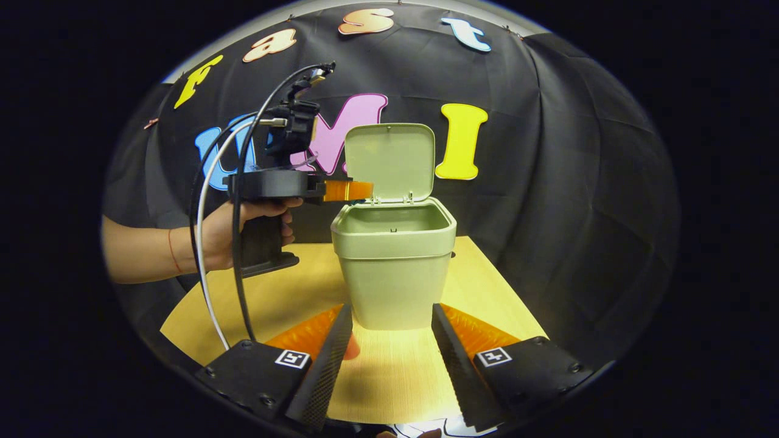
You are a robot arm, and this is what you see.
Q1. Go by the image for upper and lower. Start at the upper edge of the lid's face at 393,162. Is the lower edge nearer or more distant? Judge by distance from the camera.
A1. More distant

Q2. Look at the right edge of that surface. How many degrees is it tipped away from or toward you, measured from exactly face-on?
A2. 1° away

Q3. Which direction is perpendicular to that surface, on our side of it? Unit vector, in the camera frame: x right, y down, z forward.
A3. x=0.01, y=0.48, z=-0.88

